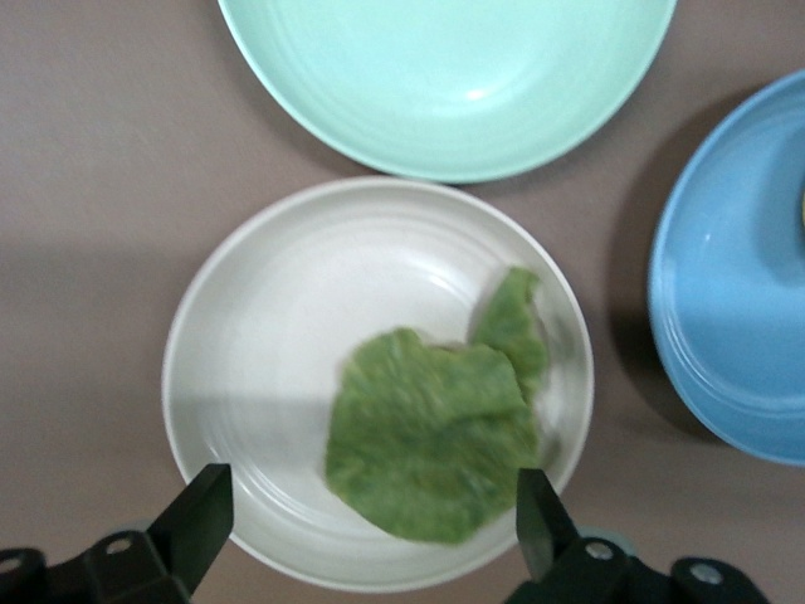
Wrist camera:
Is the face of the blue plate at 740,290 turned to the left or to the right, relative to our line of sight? Right.
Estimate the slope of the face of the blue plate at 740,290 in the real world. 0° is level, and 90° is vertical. 2 degrees.
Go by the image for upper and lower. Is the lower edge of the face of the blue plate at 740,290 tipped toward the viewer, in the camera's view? No.
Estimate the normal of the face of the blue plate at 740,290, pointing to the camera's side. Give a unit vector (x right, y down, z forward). (0.10, 0.13, -0.99)
